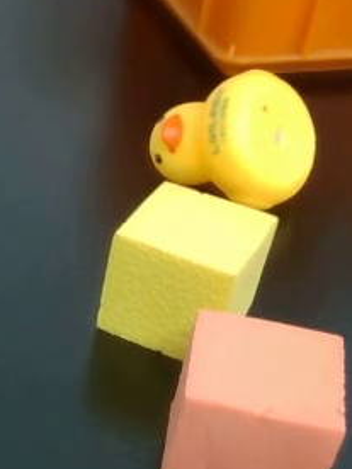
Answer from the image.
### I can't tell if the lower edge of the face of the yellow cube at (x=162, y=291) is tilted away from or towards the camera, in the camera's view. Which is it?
away from the camera

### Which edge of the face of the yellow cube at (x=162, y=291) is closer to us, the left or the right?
the right edge

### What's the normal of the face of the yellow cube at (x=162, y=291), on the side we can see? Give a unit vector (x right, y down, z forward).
x=-0.38, y=0.42, z=-0.82

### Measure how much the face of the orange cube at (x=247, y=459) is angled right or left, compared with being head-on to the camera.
left by 8 deg

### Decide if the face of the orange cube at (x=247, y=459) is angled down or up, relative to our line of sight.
down

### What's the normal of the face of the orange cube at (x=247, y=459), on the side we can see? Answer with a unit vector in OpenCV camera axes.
x=-0.14, y=0.46, z=-0.88

